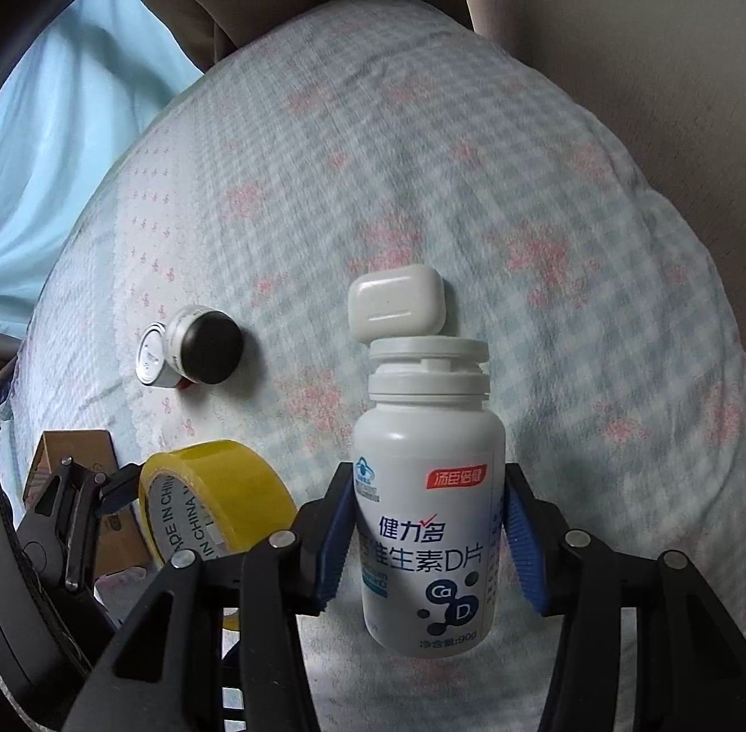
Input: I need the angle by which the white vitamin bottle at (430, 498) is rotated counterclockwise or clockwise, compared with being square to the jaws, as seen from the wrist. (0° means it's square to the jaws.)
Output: 2 degrees counterclockwise
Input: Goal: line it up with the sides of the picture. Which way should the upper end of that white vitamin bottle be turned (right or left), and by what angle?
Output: Turn it 2 degrees right
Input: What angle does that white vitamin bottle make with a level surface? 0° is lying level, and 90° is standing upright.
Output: 1 degree
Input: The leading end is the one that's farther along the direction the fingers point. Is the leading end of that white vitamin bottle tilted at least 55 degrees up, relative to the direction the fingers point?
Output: Yes
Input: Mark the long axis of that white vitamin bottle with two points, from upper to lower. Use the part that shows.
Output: (426, 336) and (435, 657)
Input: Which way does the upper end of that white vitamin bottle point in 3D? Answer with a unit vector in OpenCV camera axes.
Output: x=-0.01, y=-0.99, z=0.14
